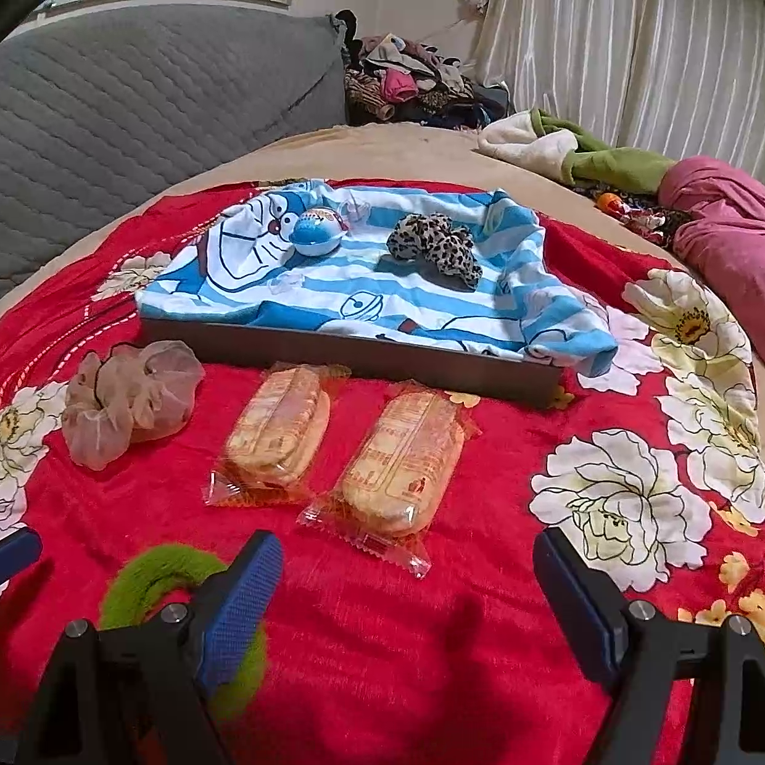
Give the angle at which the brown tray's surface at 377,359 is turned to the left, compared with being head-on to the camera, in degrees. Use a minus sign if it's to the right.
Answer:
12
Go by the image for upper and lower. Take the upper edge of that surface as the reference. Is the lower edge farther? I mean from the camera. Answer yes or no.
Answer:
Yes
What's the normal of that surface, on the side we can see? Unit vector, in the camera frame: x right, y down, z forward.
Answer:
[-0.16, 0.57, -0.81]
